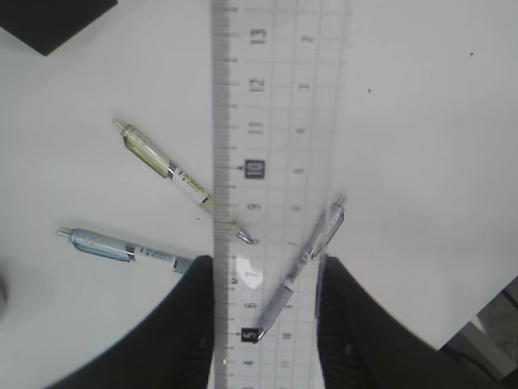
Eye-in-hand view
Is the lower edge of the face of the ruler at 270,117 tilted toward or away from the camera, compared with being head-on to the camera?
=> Away
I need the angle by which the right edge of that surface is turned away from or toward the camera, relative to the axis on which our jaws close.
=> Toward by 1°
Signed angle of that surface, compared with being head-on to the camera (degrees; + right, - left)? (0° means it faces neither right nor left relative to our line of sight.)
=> 0
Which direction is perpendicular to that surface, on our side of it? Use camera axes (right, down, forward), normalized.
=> x=-0.02, y=0.34, z=-0.94
